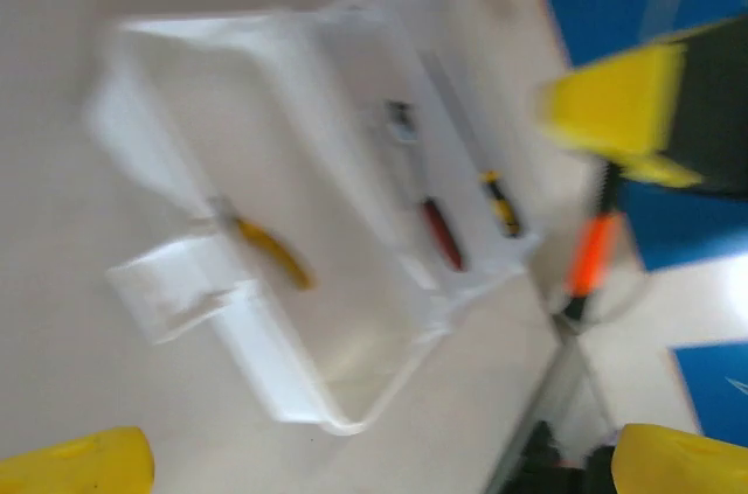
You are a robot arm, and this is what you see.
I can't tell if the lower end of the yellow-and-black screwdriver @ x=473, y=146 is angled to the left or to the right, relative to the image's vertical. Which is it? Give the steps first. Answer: Ends: lower x=517, y=237; upper x=426, y=50
Result: right
